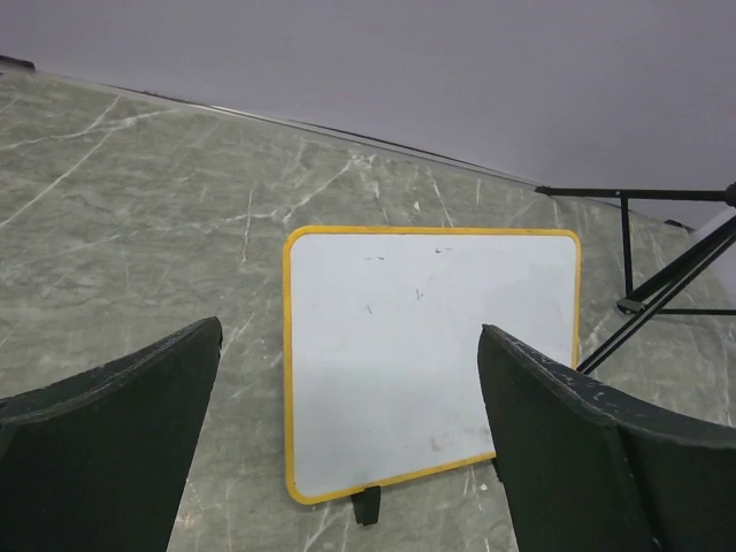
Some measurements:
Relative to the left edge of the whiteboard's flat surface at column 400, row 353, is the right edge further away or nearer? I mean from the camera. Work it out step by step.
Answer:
Normal (right, down, forward): [0.42, 0.07, -0.91]
Result: further away
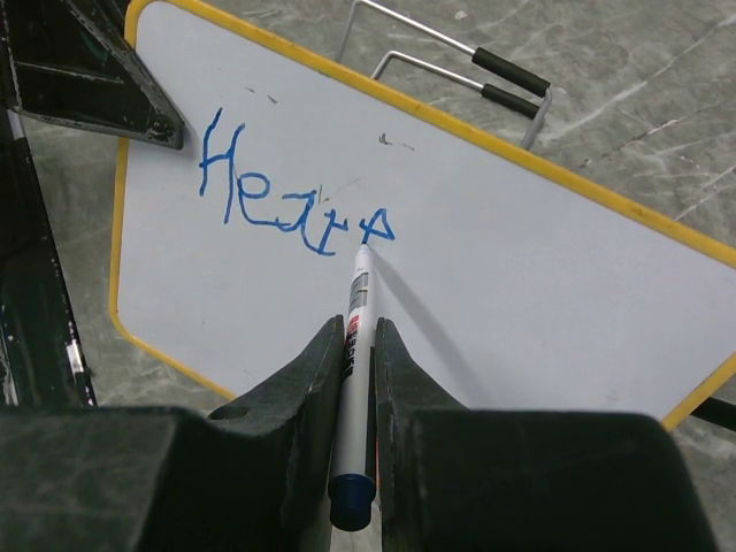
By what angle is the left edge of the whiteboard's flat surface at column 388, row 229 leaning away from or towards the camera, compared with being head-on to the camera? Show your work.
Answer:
Normal (right, down, forward): [-0.34, 0.40, -0.85]
Result: away from the camera by 18 degrees
